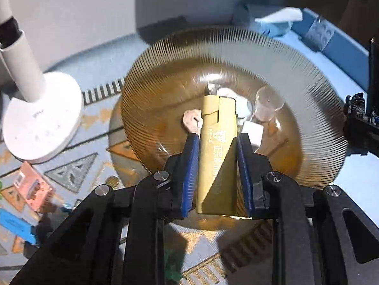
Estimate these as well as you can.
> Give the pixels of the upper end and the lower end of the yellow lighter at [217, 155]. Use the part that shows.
[219, 95] and [216, 215]
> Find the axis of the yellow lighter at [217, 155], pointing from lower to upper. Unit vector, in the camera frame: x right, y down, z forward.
[0.09, -0.95, 0.30]
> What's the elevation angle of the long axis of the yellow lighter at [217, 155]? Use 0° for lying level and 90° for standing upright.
11°
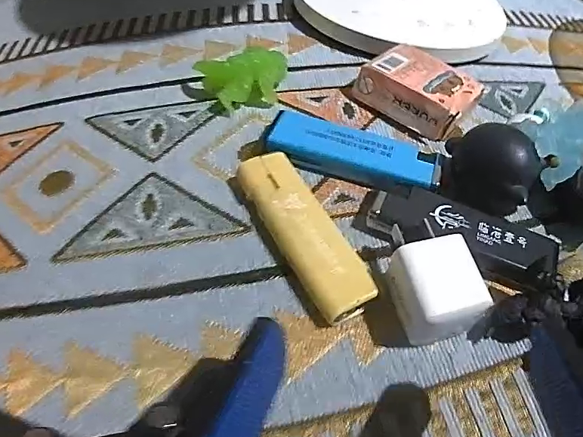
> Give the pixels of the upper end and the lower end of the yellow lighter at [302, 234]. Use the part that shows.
[248, 157] and [359, 310]
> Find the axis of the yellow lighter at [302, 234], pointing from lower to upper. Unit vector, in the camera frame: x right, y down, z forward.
[-0.50, -0.69, 0.52]
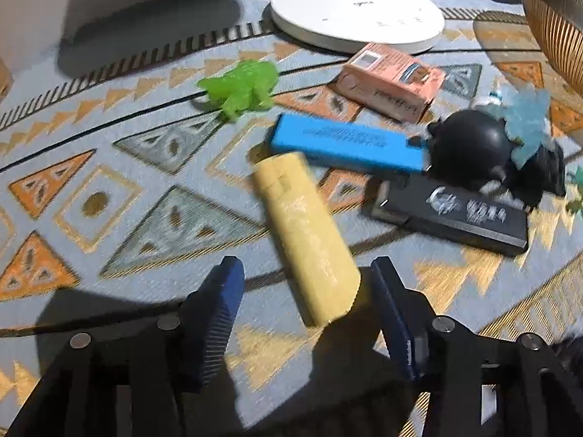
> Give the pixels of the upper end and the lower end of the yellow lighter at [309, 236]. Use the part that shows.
[273, 156] and [347, 316]
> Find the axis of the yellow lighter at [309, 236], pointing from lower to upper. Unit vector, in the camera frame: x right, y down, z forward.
[-0.38, -0.86, 0.35]
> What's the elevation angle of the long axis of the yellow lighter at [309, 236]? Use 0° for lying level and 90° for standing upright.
5°
